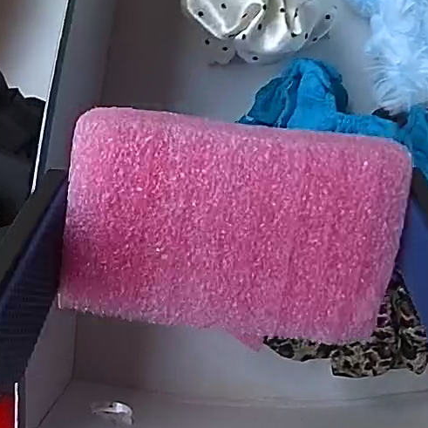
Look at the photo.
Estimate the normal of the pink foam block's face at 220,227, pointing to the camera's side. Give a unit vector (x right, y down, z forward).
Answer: [0.02, 0.20, -0.98]
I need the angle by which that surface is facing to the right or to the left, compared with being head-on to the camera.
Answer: 2° right
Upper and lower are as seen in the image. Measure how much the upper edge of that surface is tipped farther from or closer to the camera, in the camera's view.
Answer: 13° closer
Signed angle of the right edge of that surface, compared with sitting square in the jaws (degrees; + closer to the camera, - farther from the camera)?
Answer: -2
